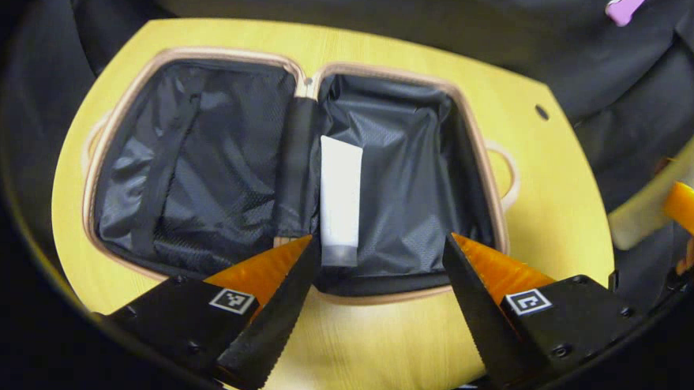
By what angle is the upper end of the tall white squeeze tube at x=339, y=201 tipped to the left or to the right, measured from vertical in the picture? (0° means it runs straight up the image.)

To the right by 1 degree

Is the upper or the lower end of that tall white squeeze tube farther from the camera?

The upper end

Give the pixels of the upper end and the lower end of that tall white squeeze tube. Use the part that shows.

x=342, y=137 and x=339, y=266

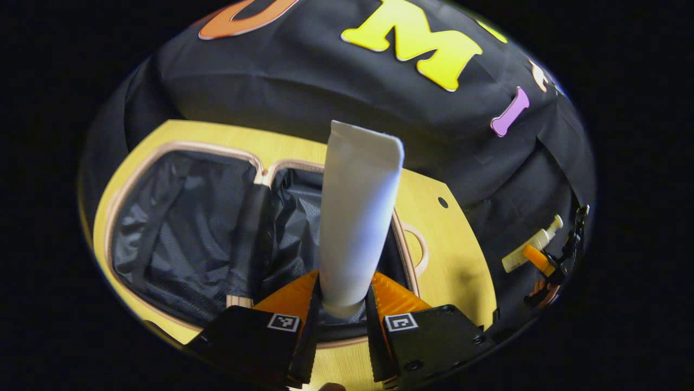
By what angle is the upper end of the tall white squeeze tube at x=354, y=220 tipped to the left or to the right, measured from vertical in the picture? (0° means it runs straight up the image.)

To the right by 9 degrees

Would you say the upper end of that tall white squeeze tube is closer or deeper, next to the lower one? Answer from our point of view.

Closer

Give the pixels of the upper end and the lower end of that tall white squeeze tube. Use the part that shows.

x=368, y=123 and x=336, y=317

